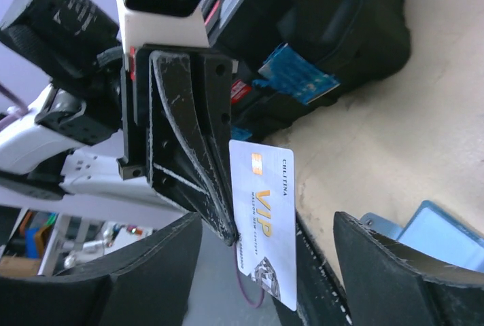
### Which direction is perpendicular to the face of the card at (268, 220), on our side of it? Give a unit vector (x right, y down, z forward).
(-0.80, 0.17, -0.57)

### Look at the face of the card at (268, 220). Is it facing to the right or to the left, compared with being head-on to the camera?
left

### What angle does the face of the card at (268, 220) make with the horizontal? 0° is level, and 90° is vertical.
28°

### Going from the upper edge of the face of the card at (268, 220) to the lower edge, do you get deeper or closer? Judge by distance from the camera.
deeper

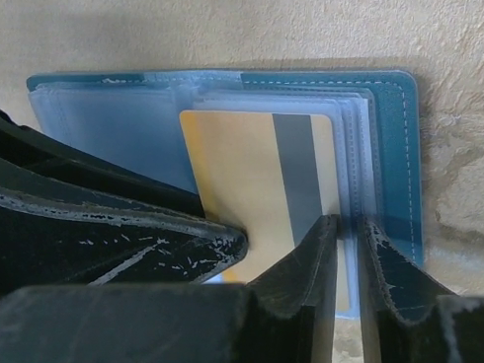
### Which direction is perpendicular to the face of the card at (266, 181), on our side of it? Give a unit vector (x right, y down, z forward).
(-0.45, 0.47, -0.76)

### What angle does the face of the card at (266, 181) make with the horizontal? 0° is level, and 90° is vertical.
4°

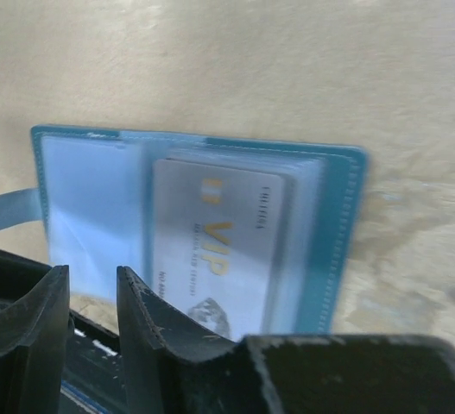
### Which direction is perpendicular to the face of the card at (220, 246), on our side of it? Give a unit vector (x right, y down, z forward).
(-0.32, 0.31, -0.90)

